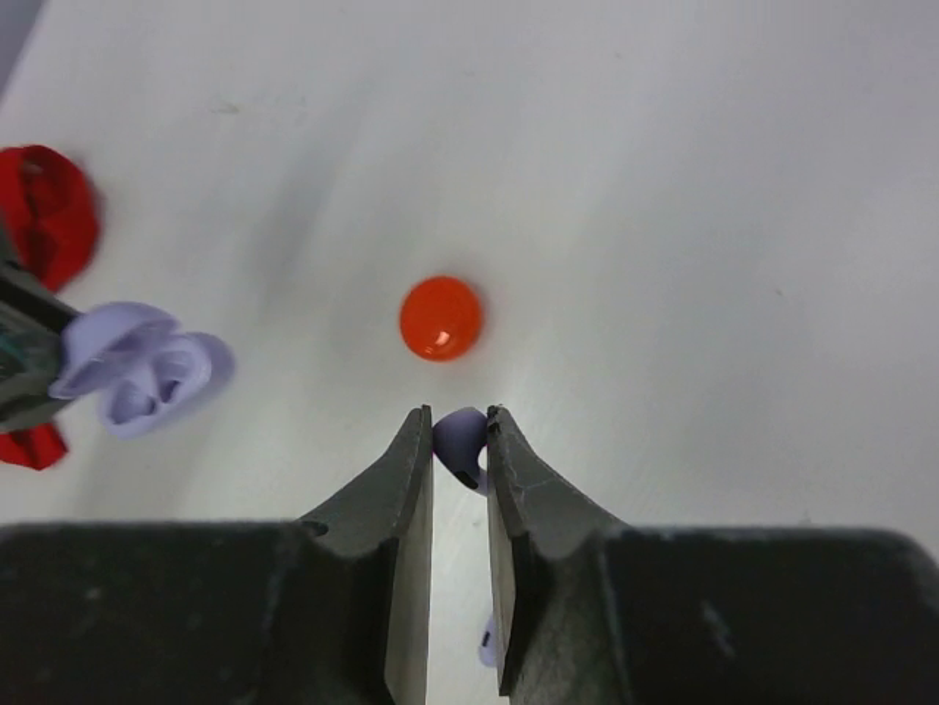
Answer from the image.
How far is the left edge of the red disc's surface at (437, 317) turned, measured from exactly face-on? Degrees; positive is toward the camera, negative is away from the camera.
-24
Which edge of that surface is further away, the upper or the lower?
the upper edge
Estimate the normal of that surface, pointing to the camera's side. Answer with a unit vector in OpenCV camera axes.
[-0.34, -0.13, -0.93]
